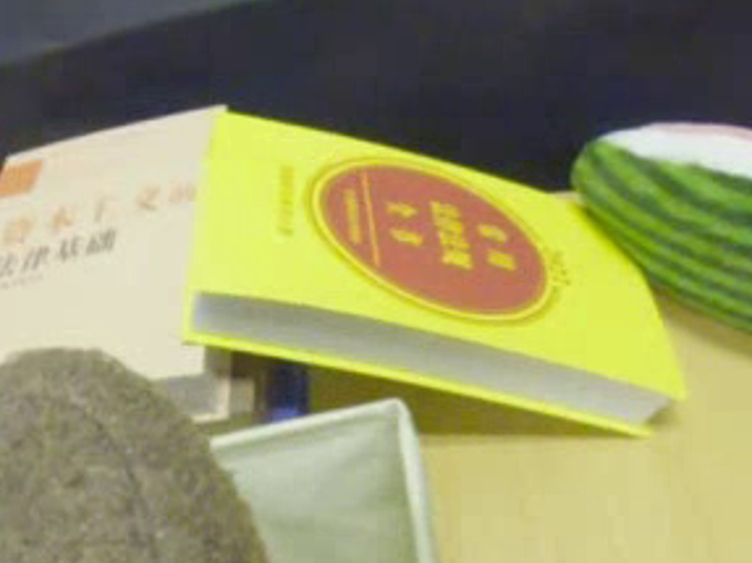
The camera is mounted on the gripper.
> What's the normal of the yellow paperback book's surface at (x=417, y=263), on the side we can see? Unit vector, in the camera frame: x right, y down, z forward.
[0.35, -0.70, -0.62]
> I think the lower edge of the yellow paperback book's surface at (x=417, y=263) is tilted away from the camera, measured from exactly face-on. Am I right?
no
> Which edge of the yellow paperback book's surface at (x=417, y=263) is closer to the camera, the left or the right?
the left edge
